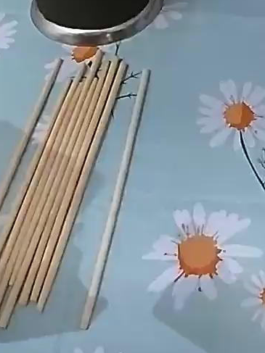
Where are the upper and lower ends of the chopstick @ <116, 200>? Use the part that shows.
<147, 69> and <83, 329>
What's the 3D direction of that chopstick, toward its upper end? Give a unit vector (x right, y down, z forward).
[0.20, -0.89, 0.40]
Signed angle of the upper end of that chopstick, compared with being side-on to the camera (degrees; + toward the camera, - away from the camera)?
-22
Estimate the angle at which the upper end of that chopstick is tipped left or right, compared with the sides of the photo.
Right by 14°.
